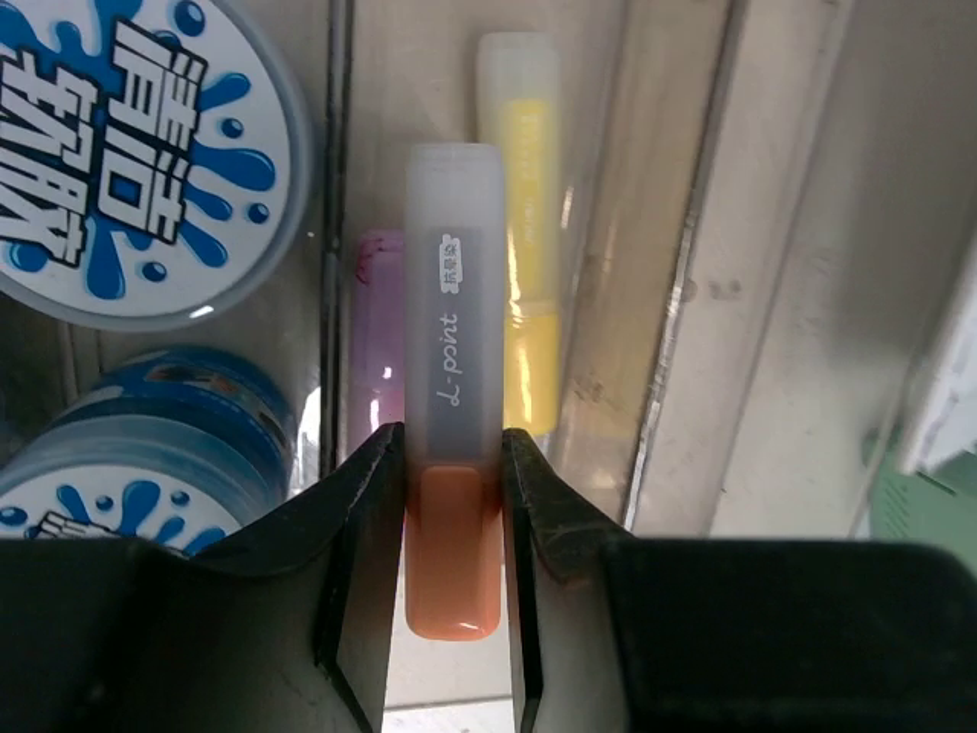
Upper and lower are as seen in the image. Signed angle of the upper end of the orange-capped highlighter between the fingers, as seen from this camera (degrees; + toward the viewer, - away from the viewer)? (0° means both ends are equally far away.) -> 4
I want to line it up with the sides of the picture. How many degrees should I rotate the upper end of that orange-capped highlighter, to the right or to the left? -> 0 deg
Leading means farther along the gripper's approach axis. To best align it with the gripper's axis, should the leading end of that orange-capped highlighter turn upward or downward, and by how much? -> turn it 41 deg downward
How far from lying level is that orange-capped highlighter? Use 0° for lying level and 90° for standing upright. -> 19 deg
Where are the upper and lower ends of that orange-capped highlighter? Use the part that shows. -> column 456, row 144 and column 452, row 640
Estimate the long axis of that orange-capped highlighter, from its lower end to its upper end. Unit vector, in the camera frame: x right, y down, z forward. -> [0.01, -1.00, -0.02]
